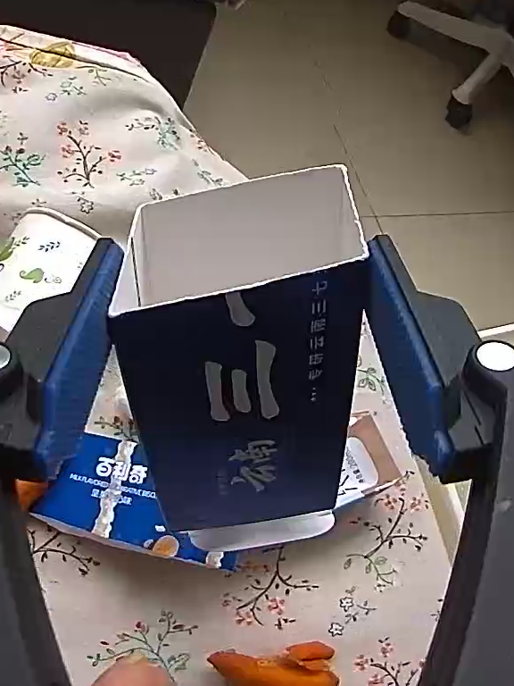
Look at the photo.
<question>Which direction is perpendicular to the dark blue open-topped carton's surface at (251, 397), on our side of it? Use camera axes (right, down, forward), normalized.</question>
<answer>x=0.19, y=0.69, z=-0.70</answer>
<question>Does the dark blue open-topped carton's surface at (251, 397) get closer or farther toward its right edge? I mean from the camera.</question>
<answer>Farther.</answer>
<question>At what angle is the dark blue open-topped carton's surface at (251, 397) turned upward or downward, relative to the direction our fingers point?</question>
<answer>Down by 5°.</answer>
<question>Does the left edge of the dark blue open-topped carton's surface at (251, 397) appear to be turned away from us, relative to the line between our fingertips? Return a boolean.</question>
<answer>False</answer>
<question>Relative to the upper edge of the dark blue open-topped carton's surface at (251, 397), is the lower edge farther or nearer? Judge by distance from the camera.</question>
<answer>Farther.</answer>
